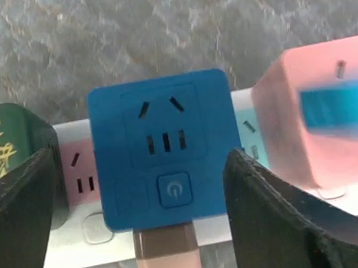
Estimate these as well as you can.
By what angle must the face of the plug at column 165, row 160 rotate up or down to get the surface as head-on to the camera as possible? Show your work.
Normal (right, down, forward): x=0.06, y=-0.15, z=-0.99
Result: Turn it 5 degrees down
